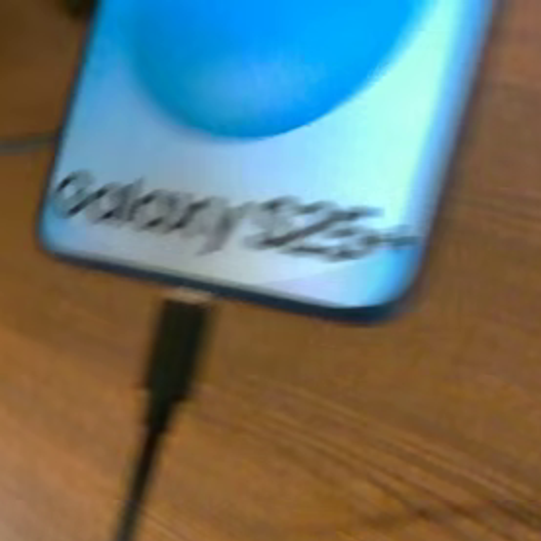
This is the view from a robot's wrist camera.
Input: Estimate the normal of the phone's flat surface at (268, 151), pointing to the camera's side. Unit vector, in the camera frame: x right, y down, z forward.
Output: (-0.26, -0.23, -0.94)
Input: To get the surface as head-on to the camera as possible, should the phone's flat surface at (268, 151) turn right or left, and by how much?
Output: Turn it 17° right.
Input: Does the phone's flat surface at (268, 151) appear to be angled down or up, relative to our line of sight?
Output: Up.
